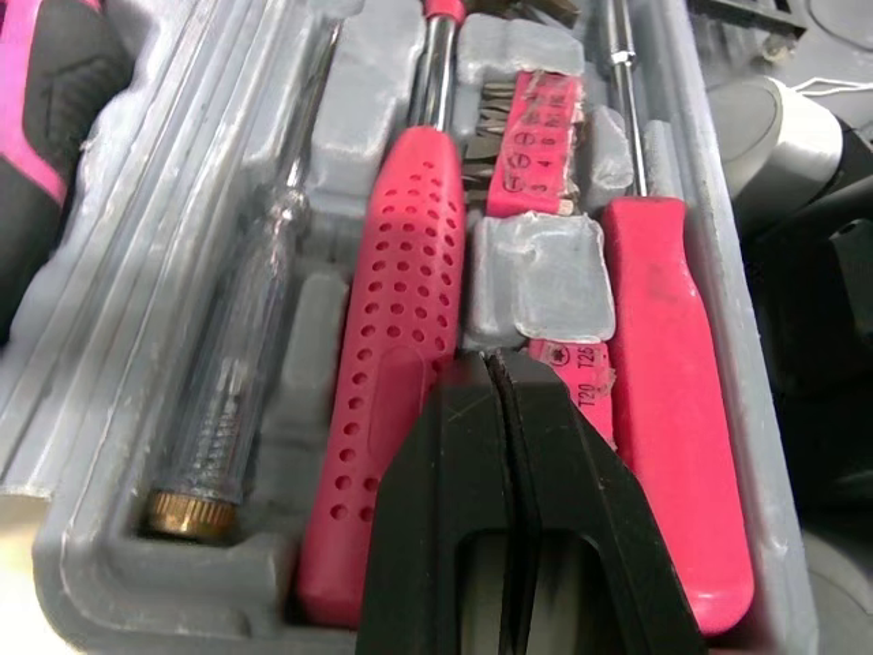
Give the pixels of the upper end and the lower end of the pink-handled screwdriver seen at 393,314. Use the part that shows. 462,1 and 327,625
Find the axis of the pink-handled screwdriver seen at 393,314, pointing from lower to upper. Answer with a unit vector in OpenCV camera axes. x=0.15, y=-0.88, z=0.46
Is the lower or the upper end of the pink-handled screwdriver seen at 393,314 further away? The upper end
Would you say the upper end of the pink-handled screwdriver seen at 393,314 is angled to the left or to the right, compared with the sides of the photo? To the right
